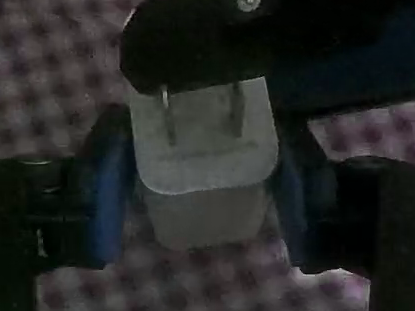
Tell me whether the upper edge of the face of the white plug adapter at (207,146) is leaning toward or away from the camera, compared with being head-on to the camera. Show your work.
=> Normal (right, down, forward): [-0.05, -0.21, -0.98]
Result: away
